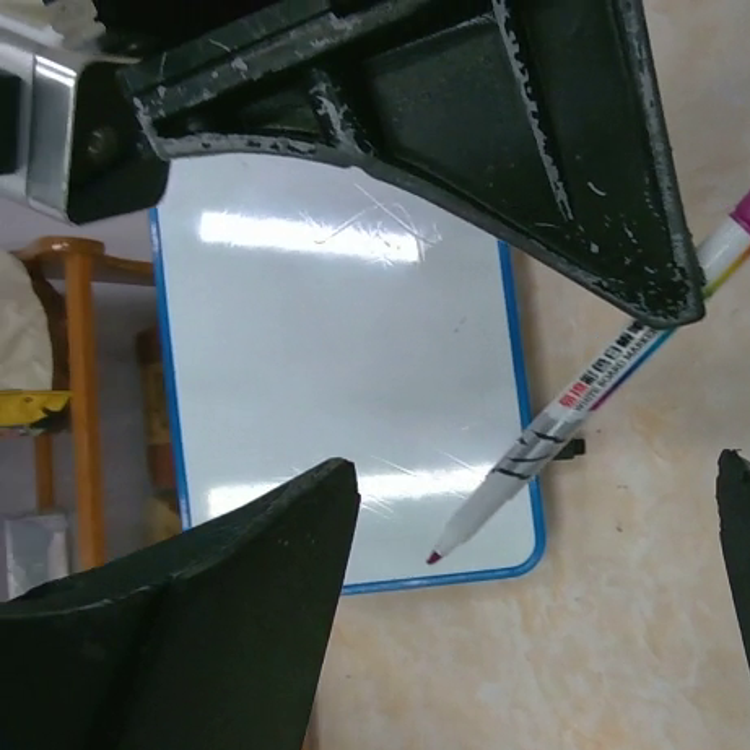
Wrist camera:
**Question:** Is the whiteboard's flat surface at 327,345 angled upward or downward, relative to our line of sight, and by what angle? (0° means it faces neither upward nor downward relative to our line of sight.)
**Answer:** 5° up

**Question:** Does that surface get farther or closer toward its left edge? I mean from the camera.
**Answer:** farther

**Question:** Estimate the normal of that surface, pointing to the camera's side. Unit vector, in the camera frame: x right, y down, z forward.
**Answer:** [-0.30, -0.05, -0.95]

